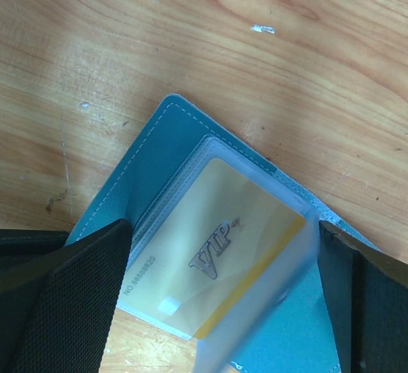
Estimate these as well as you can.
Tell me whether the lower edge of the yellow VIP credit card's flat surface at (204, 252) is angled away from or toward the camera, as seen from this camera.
away
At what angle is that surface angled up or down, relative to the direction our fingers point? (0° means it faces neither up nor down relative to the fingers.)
32 degrees up
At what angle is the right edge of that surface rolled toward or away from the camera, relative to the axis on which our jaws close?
6 degrees away
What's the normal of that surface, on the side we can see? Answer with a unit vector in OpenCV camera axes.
(0.00, 0.30, -0.95)
